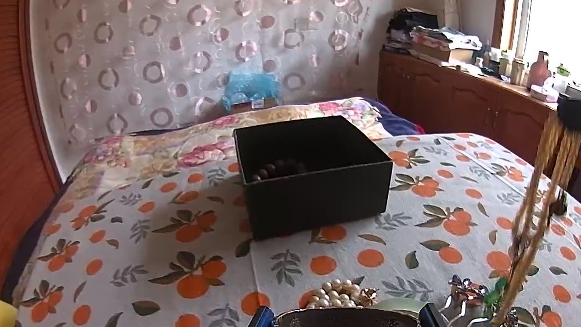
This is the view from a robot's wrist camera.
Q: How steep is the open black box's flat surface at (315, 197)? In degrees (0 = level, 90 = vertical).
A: 90 degrees.
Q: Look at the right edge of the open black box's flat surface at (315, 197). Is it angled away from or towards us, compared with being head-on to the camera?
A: Away.
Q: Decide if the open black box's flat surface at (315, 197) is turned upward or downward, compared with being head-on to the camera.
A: Down.
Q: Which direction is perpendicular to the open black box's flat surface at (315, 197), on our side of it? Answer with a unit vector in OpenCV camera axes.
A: x=0.23, y=0.44, z=-0.87
